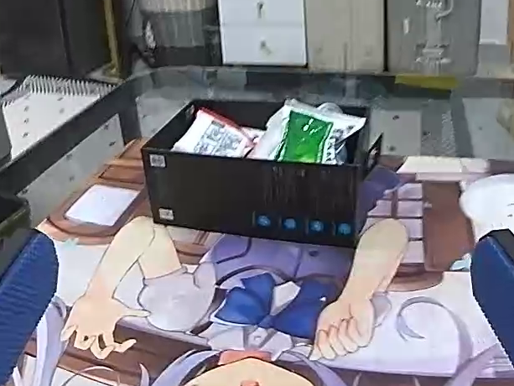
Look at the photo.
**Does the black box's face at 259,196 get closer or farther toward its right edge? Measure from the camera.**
Closer

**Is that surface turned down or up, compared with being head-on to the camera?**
Down

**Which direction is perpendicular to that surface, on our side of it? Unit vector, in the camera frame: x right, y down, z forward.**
(-0.28, 0.51, -0.82)

